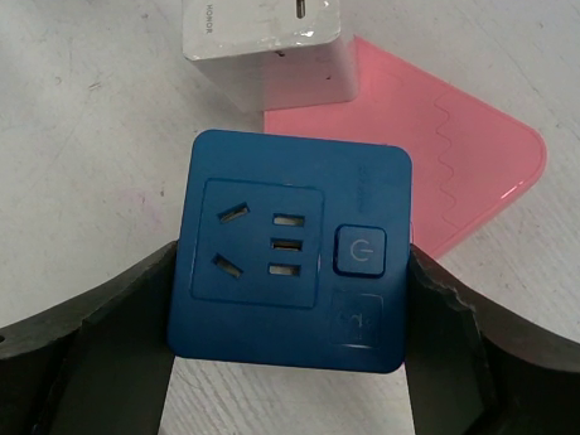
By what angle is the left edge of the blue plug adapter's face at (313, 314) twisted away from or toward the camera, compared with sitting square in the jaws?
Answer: Toward by 2°.
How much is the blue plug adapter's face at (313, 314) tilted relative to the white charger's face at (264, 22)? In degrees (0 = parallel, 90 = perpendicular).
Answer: 13°.
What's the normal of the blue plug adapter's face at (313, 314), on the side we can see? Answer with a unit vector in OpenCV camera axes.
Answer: [-0.01, -0.24, -0.97]
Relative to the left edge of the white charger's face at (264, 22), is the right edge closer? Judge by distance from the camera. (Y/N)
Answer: Y
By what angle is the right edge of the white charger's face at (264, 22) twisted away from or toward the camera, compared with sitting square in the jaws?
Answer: Toward by 10°.
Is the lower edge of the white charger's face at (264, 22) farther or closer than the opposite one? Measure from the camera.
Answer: Closer.
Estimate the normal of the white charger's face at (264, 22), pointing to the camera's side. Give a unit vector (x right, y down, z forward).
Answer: [-0.22, -0.14, -0.97]
